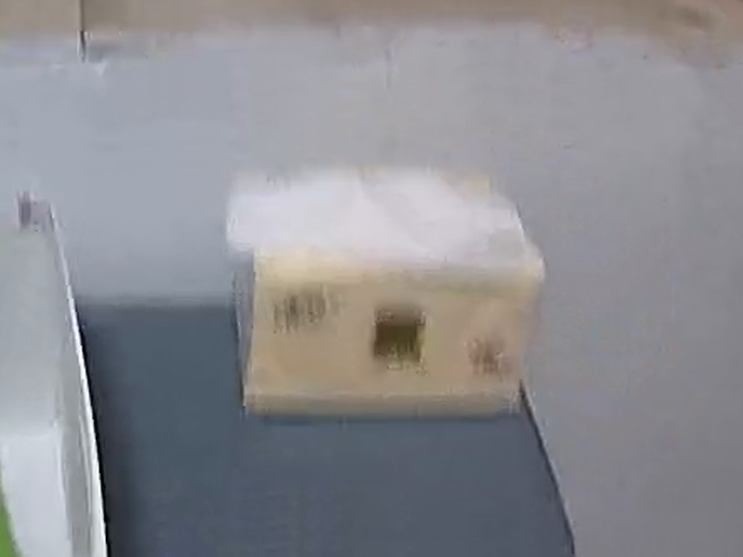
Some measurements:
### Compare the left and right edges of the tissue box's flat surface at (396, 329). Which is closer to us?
left

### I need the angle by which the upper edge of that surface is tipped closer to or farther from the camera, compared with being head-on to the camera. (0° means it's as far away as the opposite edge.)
37° closer

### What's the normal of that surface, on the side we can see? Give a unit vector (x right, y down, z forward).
(0.16, 0.55, -0.82)

